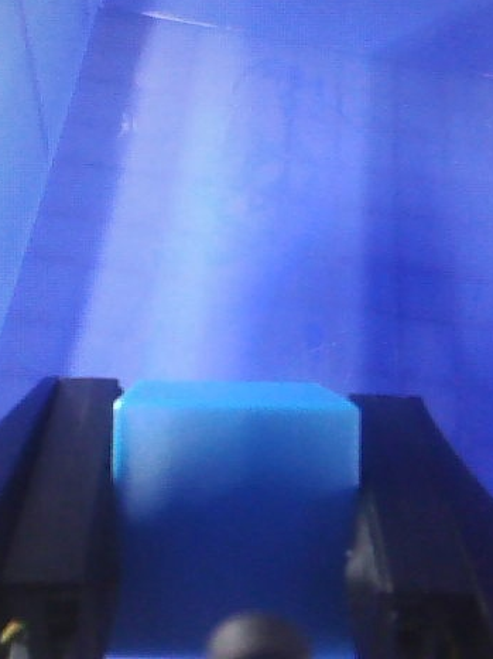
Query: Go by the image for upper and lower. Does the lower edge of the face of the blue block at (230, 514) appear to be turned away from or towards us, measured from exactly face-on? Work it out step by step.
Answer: Normal (right, down, forward): [0.05, 0.10, -0.99]
Result: away from us
